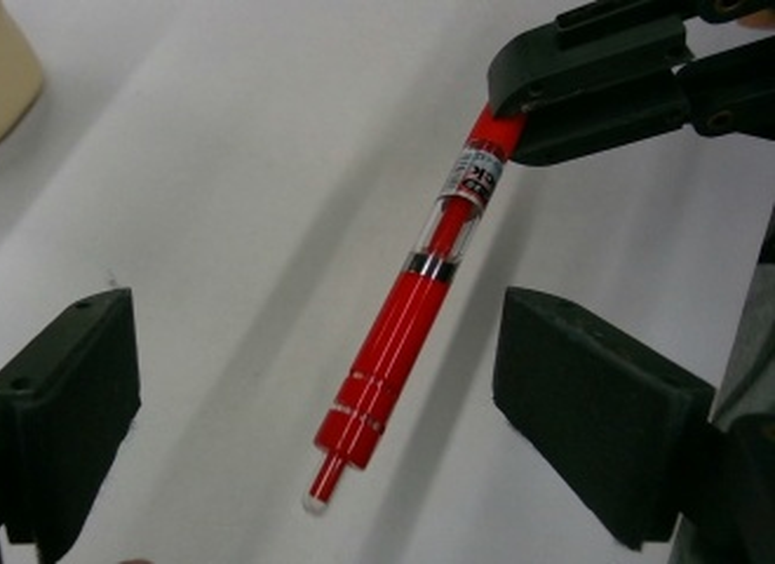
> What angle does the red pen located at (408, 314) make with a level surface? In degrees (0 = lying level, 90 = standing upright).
3 degrees
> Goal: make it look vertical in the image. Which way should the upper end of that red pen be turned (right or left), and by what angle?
Turn it 26 degrees left
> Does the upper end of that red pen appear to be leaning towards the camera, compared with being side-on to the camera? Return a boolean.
False
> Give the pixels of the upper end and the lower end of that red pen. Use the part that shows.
(505, 111) and (314, 508)
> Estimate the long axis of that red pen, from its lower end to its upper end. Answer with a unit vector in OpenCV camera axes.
[0.40, -0.80, 0.44]
